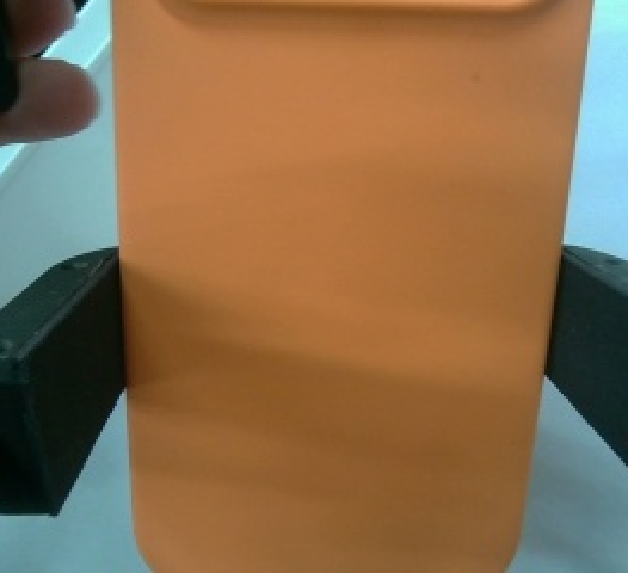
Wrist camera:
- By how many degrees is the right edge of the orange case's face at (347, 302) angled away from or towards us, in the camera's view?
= 3 degrees away
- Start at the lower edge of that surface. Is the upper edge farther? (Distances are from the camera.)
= No
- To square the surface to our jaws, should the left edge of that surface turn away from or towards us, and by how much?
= Turn it 3 degrees towards us
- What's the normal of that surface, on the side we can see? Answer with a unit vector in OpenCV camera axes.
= x=-0.01, y=0.18, z=-0.98
